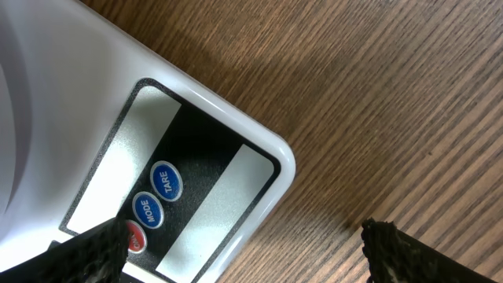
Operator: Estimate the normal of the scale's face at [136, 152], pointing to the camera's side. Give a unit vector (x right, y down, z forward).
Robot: x=-0.01, y=0.25, z=-0.97
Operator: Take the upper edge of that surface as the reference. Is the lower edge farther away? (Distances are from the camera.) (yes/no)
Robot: Yes.
